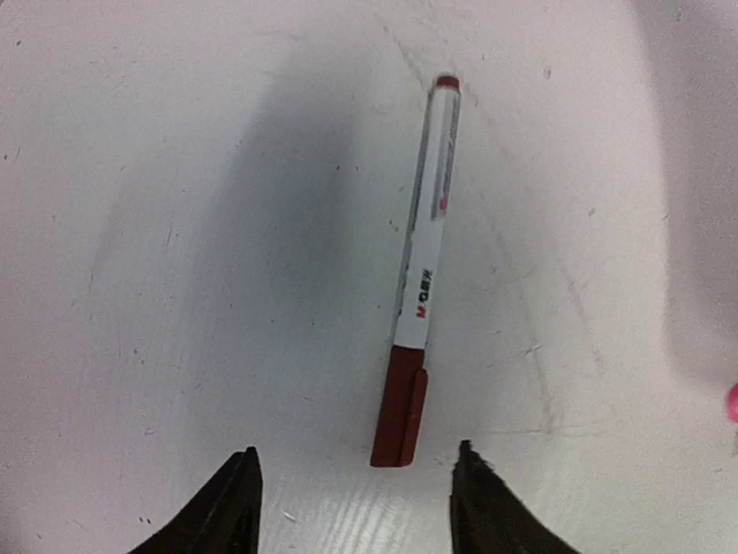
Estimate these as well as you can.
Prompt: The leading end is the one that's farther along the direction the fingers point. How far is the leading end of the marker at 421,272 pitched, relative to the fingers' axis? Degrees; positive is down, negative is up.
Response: -57

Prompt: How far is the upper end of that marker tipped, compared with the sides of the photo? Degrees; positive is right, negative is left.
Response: 8

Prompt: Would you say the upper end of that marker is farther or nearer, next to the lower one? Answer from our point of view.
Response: farther

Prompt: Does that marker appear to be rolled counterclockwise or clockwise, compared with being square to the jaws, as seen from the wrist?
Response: clockwise

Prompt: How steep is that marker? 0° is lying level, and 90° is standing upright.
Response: 0°

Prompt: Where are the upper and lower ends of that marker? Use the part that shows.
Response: 443,74 and 388,469

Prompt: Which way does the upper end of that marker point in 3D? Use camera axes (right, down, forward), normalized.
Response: [0.16, -0.98, 0.11]

